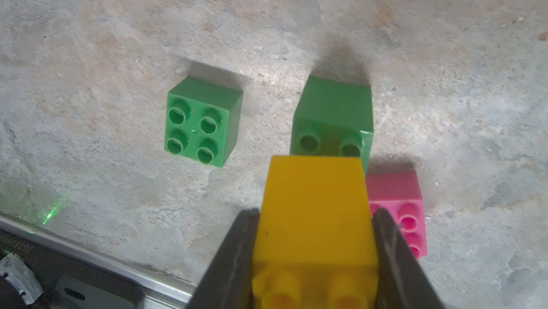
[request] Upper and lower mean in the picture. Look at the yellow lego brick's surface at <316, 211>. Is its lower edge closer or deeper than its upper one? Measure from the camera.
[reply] closer
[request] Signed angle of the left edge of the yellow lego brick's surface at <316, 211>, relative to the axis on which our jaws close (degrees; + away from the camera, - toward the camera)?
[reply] -2
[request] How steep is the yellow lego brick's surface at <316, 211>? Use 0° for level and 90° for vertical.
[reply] 86 deg
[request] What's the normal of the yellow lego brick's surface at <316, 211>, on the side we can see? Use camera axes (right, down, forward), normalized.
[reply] x=-0.03, y=-0.77, z=-0.64
